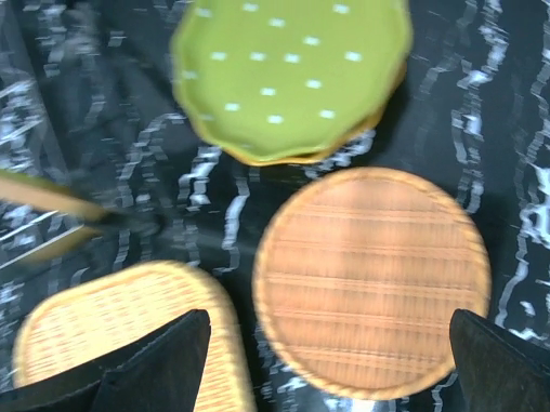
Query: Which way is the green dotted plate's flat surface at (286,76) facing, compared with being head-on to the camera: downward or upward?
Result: Up.
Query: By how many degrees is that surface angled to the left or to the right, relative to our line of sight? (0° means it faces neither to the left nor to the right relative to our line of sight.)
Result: 25° left.
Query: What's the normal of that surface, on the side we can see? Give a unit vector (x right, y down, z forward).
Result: [-0.40, -0.23, -0.89]
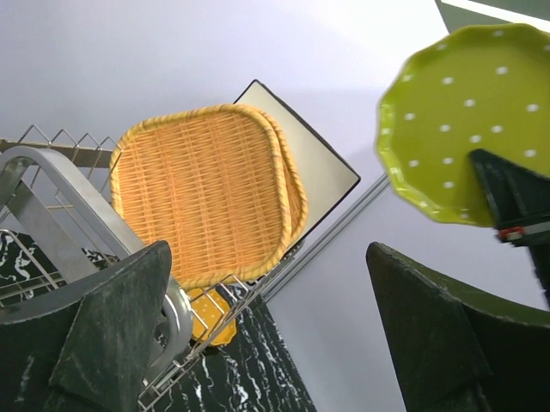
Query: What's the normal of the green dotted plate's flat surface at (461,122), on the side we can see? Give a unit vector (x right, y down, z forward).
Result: [-0.40, 0.11, -0.91]
